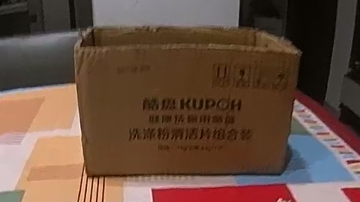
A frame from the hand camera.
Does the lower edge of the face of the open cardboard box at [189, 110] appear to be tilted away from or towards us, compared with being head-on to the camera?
Away from us.
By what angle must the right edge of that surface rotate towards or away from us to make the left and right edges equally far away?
Turn it towards us by 7 deg.
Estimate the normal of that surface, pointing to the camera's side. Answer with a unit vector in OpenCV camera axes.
x=0.08, y=0.36, z=-0.93
